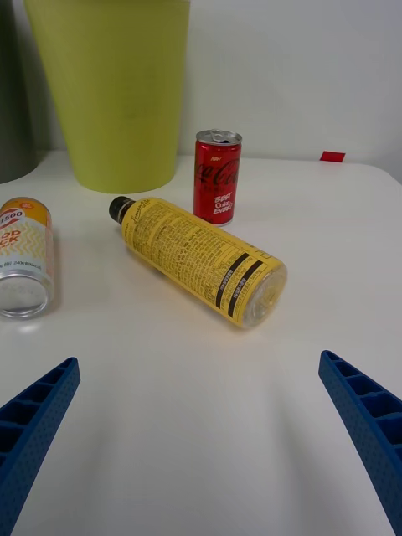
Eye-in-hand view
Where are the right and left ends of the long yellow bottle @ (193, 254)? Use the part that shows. (275, 303) and (110, 205)
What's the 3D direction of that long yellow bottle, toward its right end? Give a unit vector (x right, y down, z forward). [0.72, 0.45, -0.53]
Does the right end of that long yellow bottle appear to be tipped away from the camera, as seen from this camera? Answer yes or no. no
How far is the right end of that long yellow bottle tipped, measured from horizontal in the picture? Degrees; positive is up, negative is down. -31
